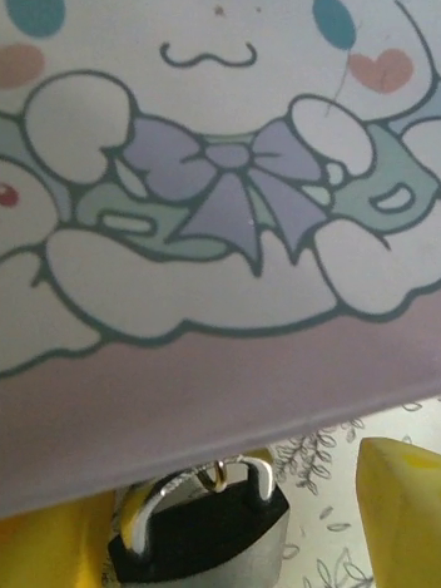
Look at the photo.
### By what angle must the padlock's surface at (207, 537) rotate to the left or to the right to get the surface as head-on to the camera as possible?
Turn it 8 degrees left

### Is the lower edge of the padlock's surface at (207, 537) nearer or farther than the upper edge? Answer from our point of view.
Nearer

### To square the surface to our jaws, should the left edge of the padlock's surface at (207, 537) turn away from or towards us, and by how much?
Turn it 11 degrees away from us

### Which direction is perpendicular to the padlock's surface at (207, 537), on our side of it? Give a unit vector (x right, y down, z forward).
[0.17, -0.59, -0.79]

